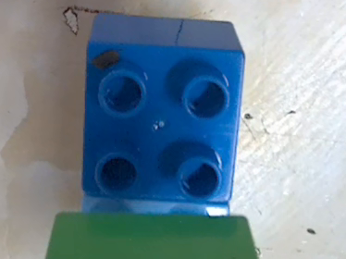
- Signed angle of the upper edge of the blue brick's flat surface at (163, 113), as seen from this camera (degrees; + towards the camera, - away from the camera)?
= 23
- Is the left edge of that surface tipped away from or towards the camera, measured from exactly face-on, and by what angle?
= towards by 1 deg
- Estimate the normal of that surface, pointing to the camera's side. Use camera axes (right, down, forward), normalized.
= x=0.03, y=0.42, z=-0.91
